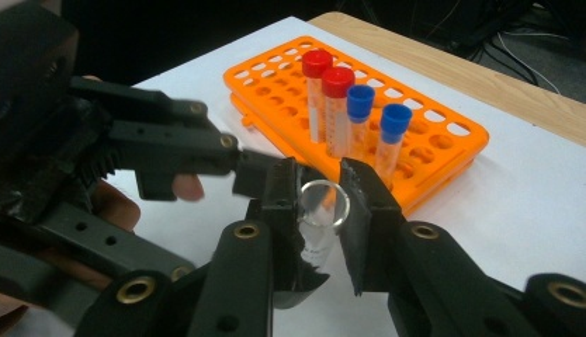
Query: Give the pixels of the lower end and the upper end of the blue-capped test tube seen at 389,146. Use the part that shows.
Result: 381,187 and 397,104
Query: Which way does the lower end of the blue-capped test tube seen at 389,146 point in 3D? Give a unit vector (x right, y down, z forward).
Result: (0.10, 0.64, 0.76)
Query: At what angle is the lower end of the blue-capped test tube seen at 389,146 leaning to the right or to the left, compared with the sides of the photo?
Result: 11 degrees to the left.
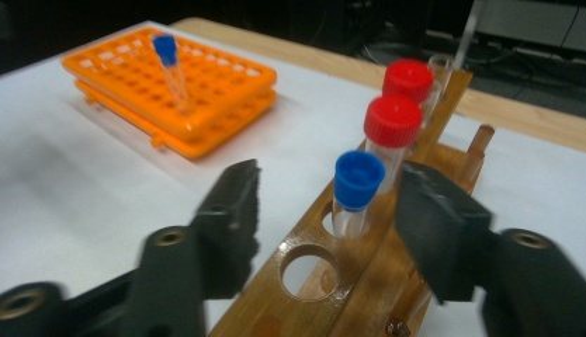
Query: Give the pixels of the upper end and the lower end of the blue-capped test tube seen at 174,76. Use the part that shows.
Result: 161,35 and 185,114
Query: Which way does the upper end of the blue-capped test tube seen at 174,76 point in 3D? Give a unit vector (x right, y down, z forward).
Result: (0.00, -0.70, -0.71)
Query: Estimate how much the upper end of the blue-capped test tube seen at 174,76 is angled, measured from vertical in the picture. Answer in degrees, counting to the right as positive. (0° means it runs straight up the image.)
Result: -16
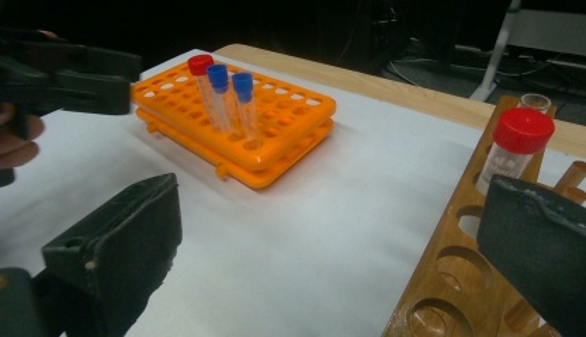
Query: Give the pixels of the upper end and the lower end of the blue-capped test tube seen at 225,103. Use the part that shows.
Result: 214,64 and 234,140
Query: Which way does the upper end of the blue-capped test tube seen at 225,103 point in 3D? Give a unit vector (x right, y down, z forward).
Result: (-0.01, -0.55, -0.83)
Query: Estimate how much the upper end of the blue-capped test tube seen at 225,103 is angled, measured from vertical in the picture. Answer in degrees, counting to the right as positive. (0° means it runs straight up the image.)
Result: -15
